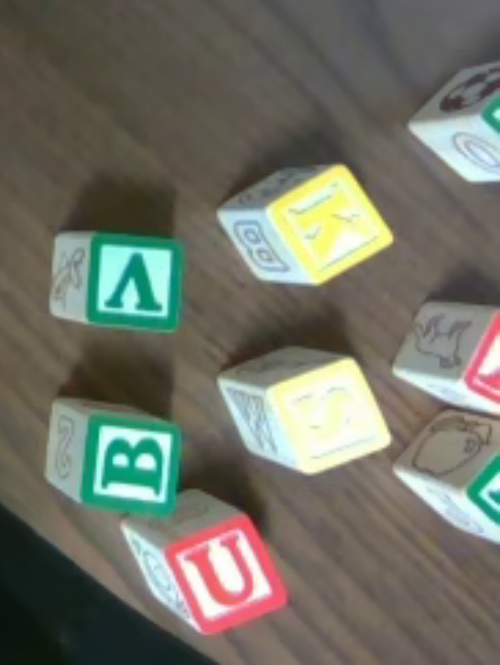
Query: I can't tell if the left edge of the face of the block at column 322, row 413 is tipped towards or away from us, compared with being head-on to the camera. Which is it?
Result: Towards us
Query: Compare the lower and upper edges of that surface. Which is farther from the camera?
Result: The lower edge
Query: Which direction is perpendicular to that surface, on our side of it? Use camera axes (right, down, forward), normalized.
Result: (0.46, 0.07, -0.88)
